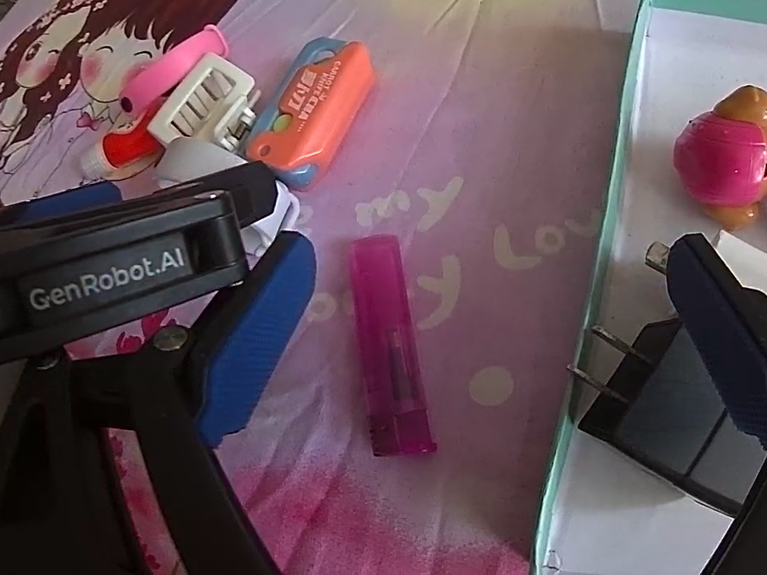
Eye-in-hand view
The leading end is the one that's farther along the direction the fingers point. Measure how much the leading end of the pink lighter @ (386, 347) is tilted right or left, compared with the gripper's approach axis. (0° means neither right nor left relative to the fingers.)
left by 15 degrees
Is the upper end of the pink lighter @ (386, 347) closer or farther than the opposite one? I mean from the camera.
farther
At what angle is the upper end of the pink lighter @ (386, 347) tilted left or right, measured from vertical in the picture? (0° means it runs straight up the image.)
left by 9 degrees
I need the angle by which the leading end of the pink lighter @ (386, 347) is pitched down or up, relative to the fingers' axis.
up by 32 degrees
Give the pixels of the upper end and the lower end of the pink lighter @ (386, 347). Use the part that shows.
(372, 235) and (406, 456)
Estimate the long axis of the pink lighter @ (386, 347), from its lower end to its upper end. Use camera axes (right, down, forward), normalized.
(-0.10, -0.92, 0.38)
